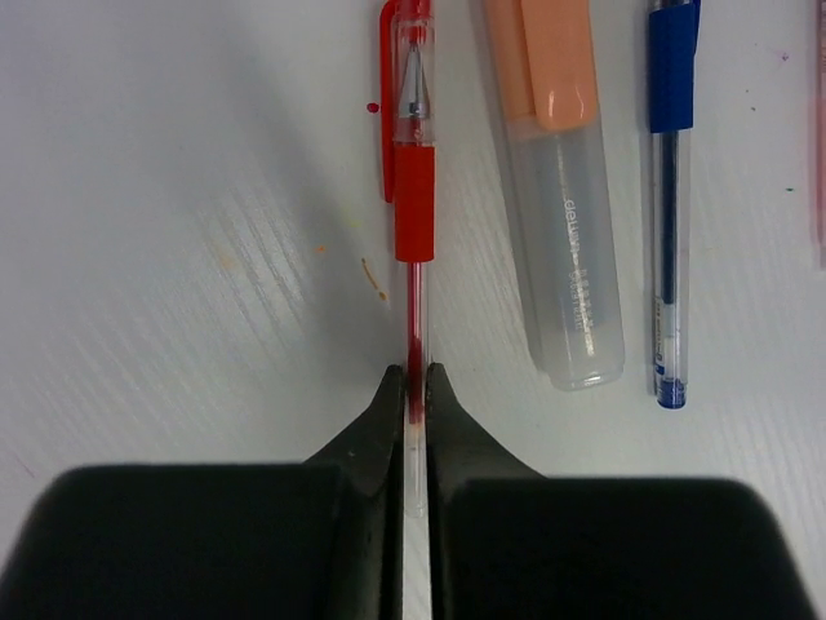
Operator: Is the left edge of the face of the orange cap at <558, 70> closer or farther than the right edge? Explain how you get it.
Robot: Normal (right, down, forward): x=0.10, y=0.33, z=-0.94
Result: Closer
